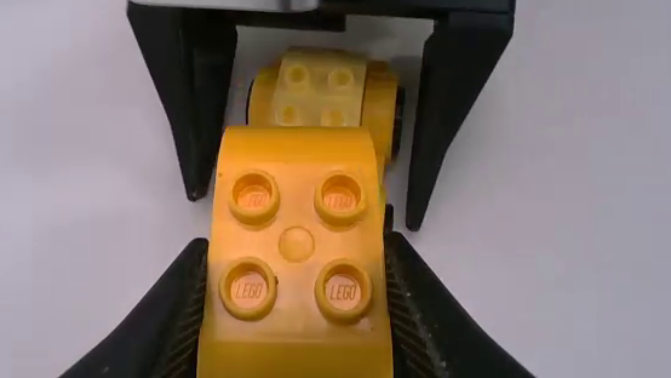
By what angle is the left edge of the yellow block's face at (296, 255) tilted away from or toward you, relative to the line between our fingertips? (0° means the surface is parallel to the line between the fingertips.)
Away from me by 1 deg.
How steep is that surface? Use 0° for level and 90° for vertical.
8 deg.
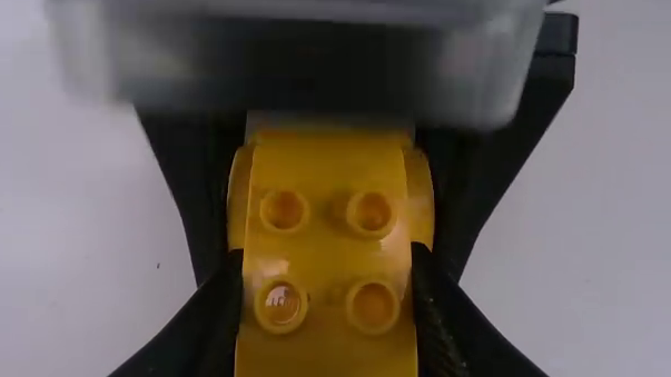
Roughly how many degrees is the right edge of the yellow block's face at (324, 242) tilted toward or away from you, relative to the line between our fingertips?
Away from me by 1 deg.
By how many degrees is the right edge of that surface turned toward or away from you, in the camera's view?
Away from me by 1 deg.
